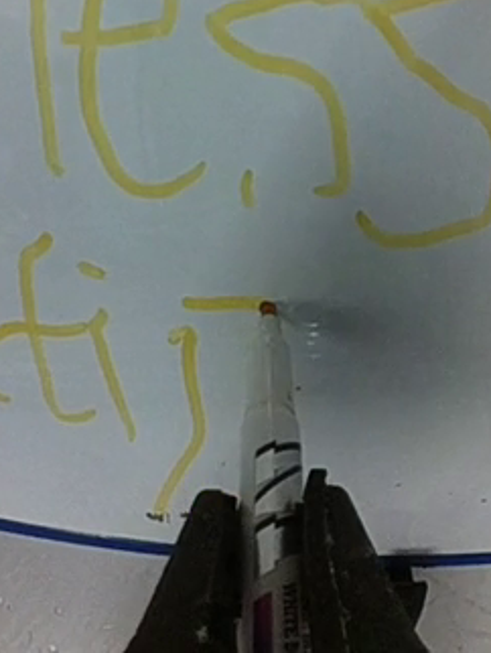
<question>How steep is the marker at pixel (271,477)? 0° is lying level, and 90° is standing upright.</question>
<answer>41 degrees.</answer>
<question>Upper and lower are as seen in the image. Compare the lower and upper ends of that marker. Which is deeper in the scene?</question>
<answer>Upper.</answer>
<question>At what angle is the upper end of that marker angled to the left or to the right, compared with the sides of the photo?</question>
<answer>0 degrees.</answer>
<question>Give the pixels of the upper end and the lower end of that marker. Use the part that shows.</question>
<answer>(271,303) and (272,652)</answer>
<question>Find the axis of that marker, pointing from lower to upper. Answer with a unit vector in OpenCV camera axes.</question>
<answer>[0.03, -0.48, 0.88]</answer>
